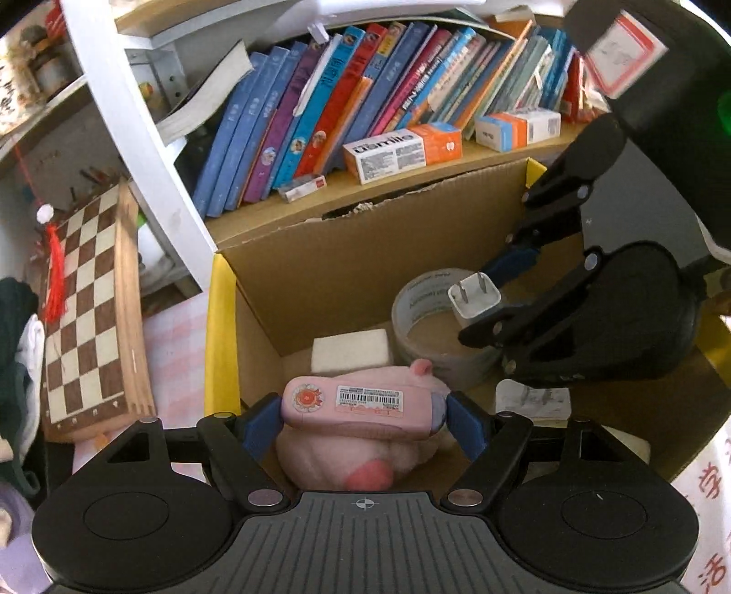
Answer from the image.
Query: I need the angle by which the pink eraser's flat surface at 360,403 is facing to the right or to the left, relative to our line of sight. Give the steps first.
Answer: Normal (right, down, forward): x=0.05, y=-0.64, z=-0.77
Result: 2° to the right
